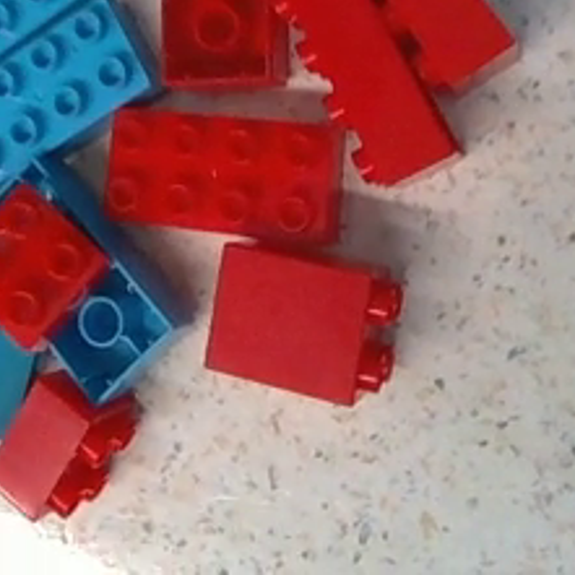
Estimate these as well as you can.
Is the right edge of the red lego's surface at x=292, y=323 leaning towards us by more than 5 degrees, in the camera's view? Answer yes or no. yes
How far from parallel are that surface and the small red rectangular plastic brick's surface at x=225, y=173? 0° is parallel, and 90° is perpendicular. 2 degrees
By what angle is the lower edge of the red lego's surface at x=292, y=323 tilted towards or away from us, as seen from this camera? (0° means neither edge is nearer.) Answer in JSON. {"direction": "away", "degrees": 7}
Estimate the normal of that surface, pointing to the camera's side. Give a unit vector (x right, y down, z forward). [-0.23, 0.08, -0.97]
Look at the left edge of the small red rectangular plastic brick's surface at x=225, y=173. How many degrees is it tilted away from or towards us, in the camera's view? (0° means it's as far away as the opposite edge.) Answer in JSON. {"direction": "away", "degrees": 15}
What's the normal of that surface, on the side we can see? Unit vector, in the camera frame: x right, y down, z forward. [-0.20, 0.11, -0.97]
